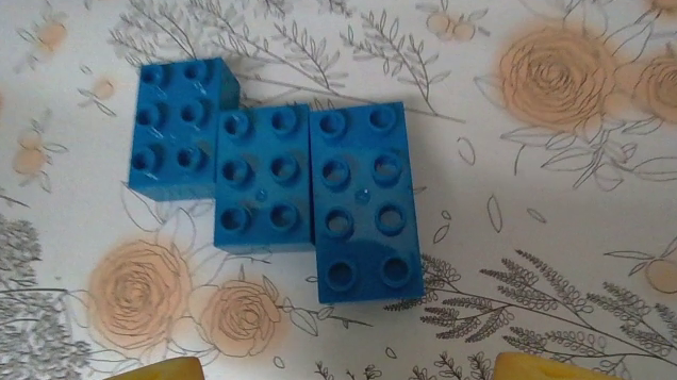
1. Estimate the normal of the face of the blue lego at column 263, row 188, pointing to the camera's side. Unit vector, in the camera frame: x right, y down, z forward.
[-0.13, -0.30, -0.95]
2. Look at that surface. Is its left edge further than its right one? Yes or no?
Yes.
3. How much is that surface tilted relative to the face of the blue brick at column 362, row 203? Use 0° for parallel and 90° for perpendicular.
1°.
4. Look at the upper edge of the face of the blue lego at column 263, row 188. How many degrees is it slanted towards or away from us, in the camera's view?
Away by 18°.
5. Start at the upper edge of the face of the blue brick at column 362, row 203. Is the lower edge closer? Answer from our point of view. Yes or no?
Yes.
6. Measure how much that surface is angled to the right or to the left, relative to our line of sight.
Left by 4°.
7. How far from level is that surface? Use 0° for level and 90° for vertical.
1°.
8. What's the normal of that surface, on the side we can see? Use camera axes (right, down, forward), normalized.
[-0.12, -0.30, -0.94]
